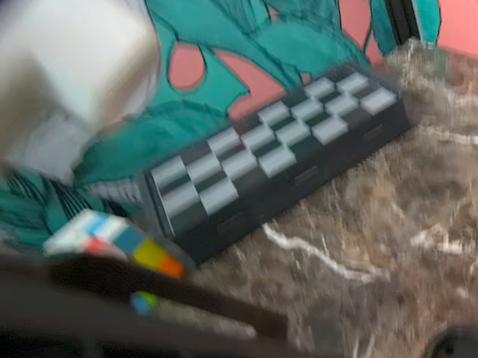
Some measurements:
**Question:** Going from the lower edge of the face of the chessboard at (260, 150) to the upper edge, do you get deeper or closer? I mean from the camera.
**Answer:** deeper

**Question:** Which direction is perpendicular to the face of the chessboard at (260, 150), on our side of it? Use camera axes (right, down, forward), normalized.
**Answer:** (-0.52, -0.72, -0.46)

